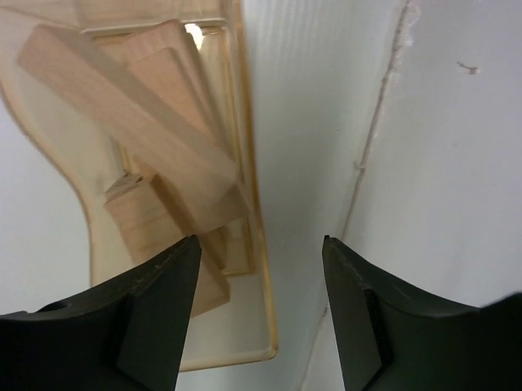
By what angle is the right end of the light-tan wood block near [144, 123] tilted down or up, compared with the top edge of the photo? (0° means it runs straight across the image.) 39° down
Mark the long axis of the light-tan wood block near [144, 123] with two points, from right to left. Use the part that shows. [229, 193] and [30, 32]
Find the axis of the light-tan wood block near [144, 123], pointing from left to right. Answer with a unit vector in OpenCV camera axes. (0.74, 0.62, 0.25)
